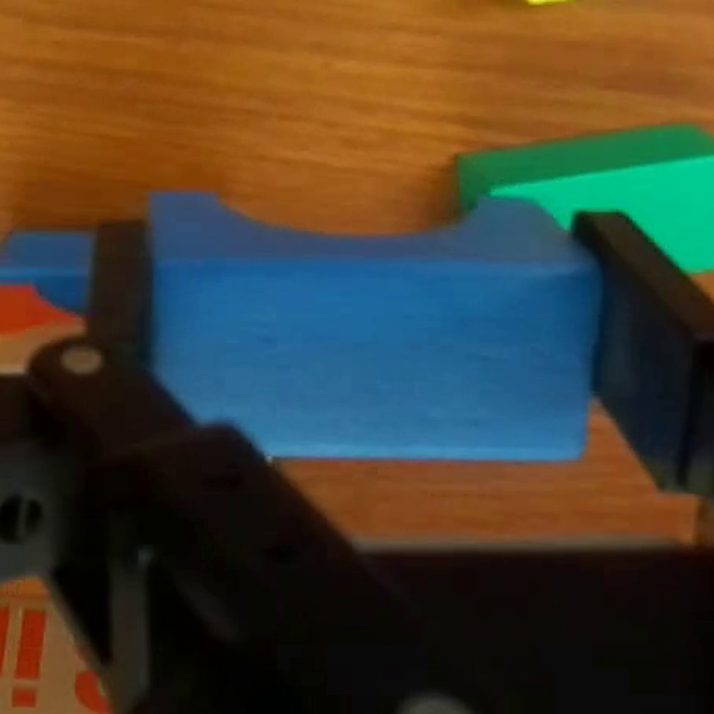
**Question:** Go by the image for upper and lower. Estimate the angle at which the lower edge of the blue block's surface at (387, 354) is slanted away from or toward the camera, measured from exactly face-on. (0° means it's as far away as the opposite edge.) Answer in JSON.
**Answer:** {"direction": "away", "degrees": 23}

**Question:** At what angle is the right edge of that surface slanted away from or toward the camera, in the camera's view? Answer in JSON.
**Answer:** {"direction": "away", "degrees": 8}

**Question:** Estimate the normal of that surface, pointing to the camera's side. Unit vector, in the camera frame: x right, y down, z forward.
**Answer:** (0.11, 0.39, -0.92)

